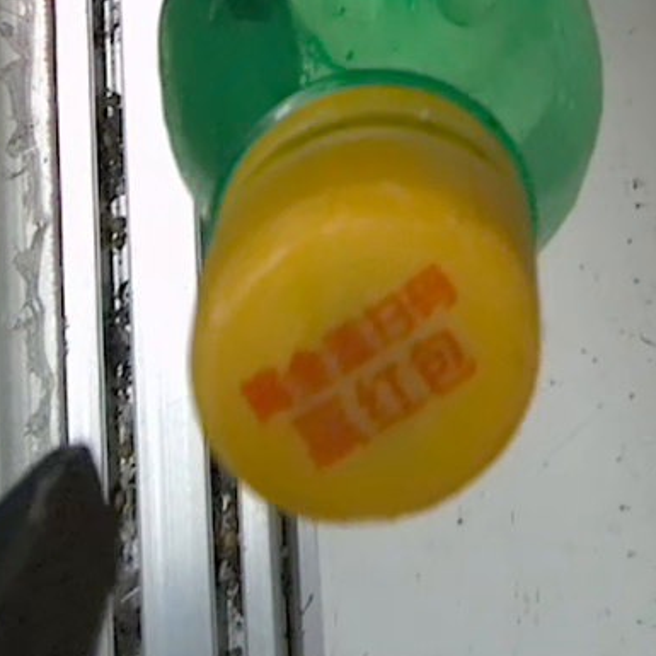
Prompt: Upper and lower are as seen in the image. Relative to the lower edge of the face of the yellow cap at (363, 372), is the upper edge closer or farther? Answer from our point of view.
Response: Closer

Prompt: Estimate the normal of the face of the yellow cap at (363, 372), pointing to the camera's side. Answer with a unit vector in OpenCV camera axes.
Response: x=-0.01, y=0.48, z=-0.88

